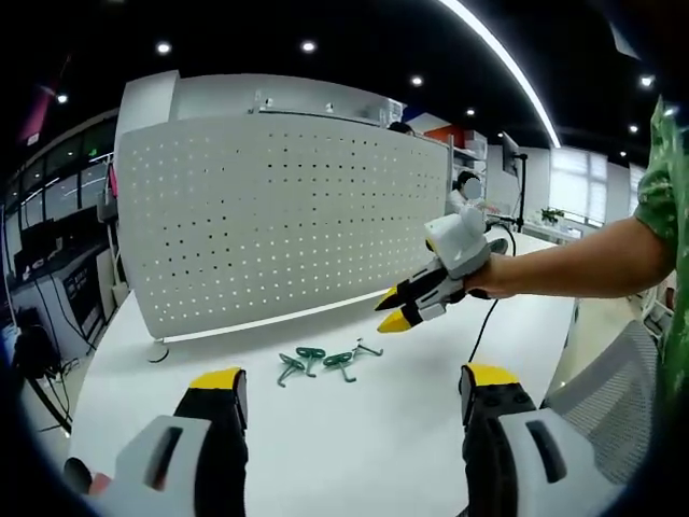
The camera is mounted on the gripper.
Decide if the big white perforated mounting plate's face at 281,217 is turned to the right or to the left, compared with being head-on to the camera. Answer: Right.
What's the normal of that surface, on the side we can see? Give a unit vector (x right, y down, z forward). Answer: [0.49, 0.28, -0.83]
